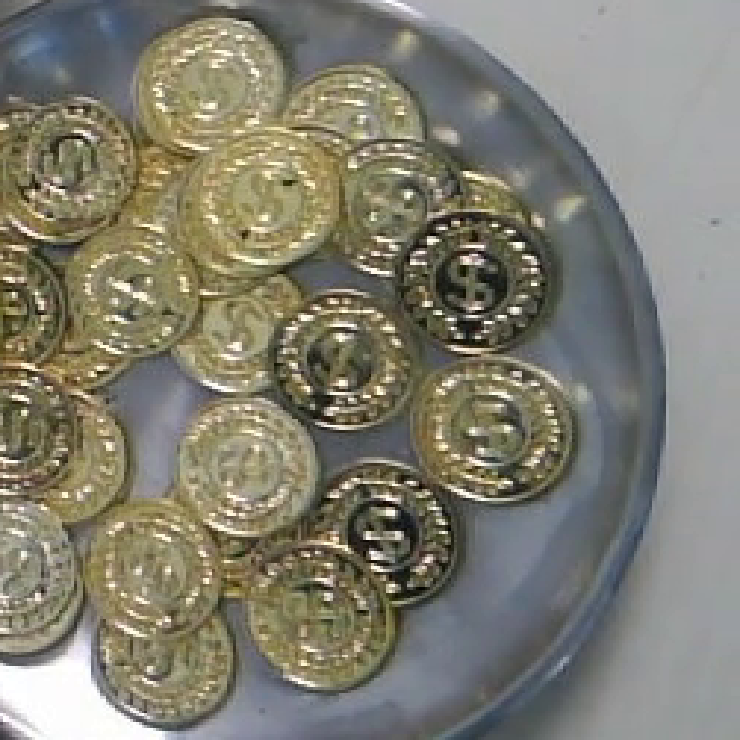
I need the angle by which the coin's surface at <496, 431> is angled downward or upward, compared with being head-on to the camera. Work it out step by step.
Normal (right, down, forward): (-0.14, -0.07, -0.99)
Result: 2 degrees upward
